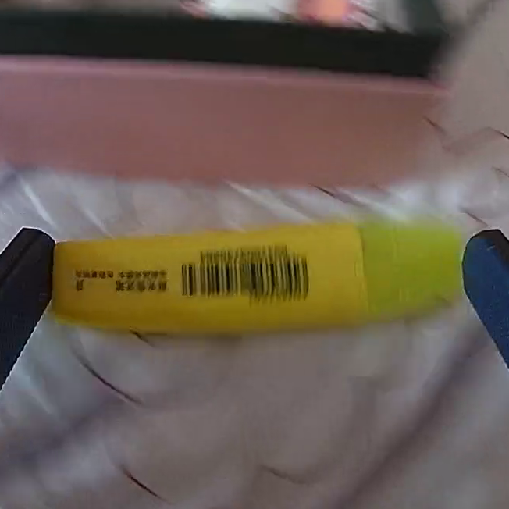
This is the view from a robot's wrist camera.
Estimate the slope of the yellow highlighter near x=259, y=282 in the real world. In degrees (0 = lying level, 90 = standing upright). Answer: 1 deg
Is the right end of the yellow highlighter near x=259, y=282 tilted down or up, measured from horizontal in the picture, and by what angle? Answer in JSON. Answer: {"direction": "up", "degrees": 2}
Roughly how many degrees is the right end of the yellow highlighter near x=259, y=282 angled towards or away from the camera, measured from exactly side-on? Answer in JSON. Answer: {"direction": "away", "degrees": 5}
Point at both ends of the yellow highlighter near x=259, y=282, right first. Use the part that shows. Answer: x=467, y=262 and x=50, y=279
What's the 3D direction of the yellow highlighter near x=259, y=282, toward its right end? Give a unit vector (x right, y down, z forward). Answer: x=1.00, y=-0.03, z=0.06
